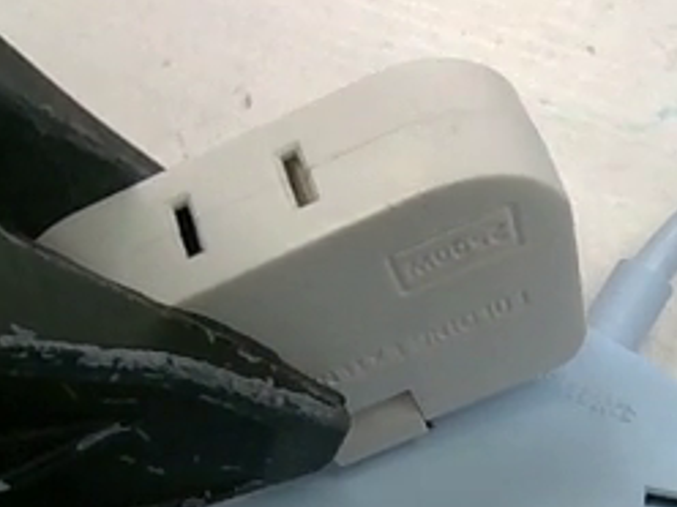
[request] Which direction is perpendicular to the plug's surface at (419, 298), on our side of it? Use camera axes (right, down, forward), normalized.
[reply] [0.29, 0.75, -0.60]
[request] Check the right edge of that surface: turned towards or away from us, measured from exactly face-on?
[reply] away
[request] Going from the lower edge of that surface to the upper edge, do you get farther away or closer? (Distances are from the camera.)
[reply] closer
